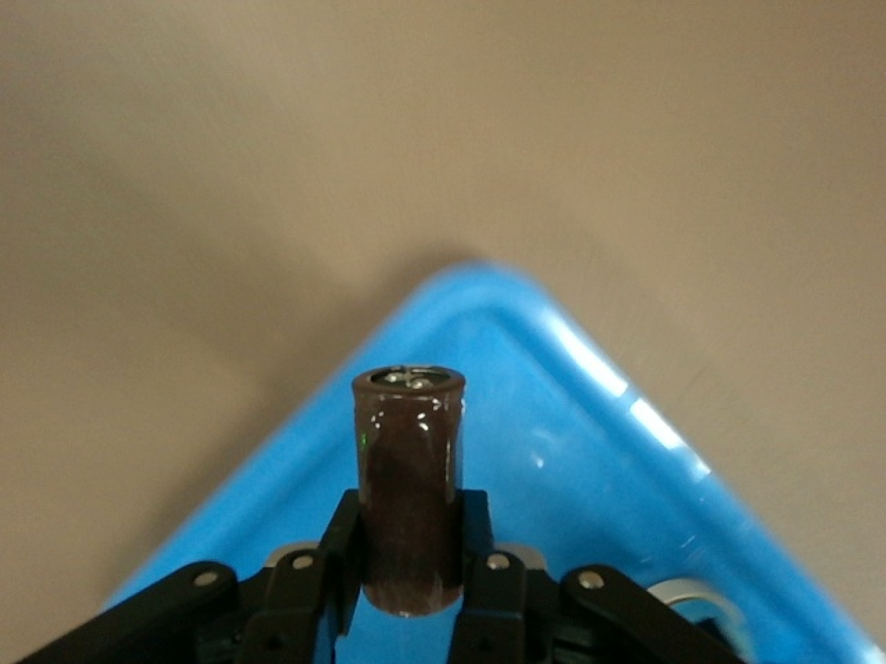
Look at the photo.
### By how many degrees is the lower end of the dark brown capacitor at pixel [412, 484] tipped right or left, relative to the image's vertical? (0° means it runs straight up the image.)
0°

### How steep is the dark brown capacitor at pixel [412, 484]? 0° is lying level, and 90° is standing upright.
1°

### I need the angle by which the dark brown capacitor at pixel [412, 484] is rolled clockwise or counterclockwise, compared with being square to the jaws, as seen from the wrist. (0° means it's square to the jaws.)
Clockwise by 2°

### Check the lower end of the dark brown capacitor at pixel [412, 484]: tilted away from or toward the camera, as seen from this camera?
Away

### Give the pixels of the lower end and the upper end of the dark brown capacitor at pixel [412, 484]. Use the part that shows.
[412, 616] and [411, 367]

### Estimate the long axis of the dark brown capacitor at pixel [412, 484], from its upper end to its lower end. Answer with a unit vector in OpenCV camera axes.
x=-0.01, y=0.98, z=0.17

